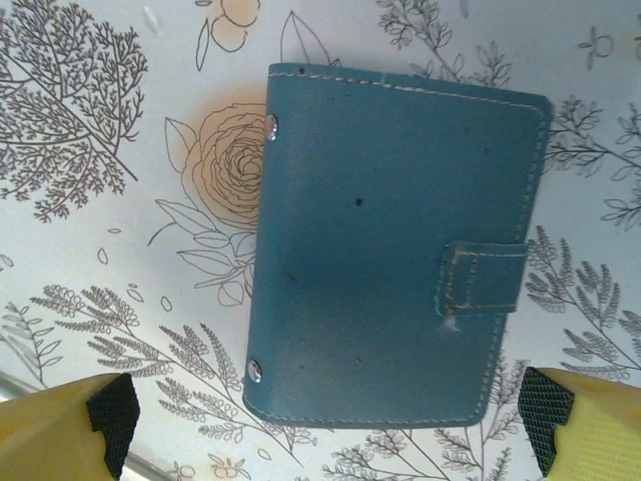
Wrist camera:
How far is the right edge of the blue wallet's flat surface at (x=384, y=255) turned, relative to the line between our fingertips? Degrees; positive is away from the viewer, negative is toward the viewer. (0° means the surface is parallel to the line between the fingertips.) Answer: 5
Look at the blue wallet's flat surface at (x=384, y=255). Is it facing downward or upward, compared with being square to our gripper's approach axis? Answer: Up.
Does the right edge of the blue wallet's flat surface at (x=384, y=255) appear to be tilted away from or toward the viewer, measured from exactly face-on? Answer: Away.
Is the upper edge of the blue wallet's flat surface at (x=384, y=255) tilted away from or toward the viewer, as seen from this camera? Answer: Toward.
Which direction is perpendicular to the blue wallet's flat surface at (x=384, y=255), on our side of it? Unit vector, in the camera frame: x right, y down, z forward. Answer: (0.09, 0.24, -0.97)
